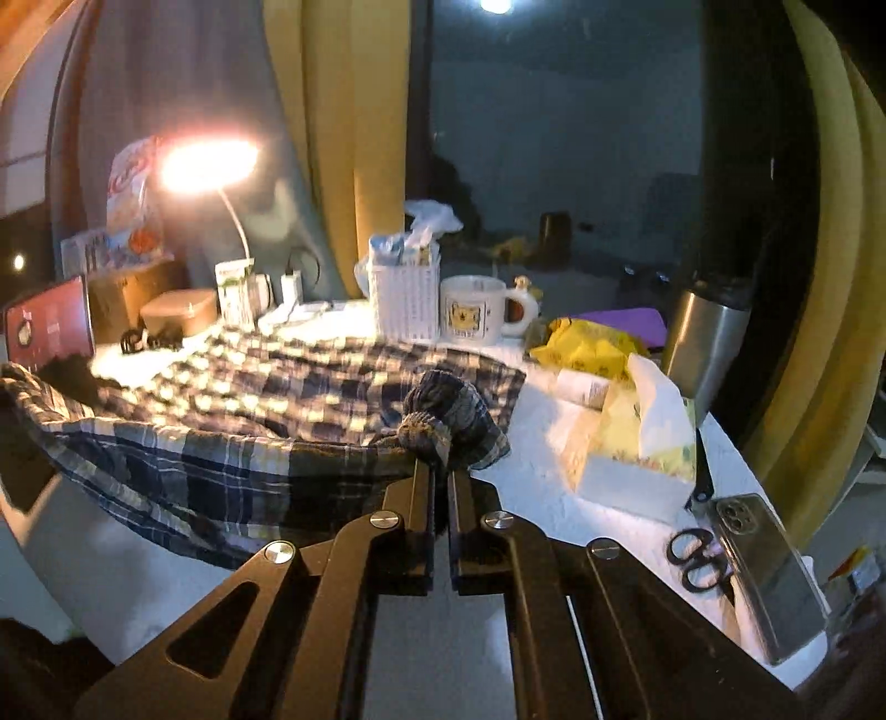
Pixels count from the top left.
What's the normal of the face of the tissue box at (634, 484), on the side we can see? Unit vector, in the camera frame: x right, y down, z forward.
[-0.52, 0.37, -0.77]
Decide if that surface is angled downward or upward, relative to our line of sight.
Downward.
